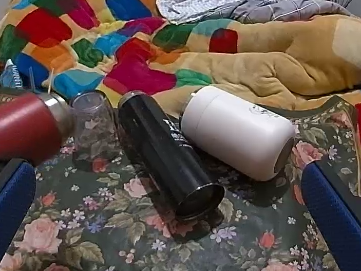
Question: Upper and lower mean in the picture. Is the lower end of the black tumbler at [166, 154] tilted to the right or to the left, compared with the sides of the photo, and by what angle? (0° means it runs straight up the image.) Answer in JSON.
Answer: {"direction": "right", "degrees": 33}

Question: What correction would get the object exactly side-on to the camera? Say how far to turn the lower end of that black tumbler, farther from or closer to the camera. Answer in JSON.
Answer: {"turn": "farther", "degrees": 42}

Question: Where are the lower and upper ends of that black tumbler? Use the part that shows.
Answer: [207, 214] and [127, 92]

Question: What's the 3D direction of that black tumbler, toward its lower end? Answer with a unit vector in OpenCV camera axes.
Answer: [0.45, 0.61, -0.65]

